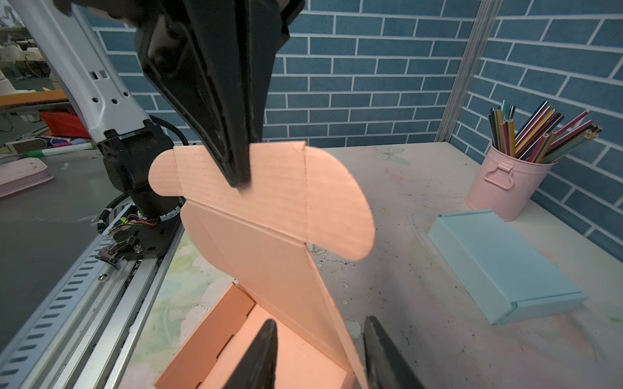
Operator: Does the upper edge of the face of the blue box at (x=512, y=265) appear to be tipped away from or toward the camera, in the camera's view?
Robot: Away.
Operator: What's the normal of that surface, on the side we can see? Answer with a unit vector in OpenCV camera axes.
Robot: x=0.01, y=-0.81, z=-0.59
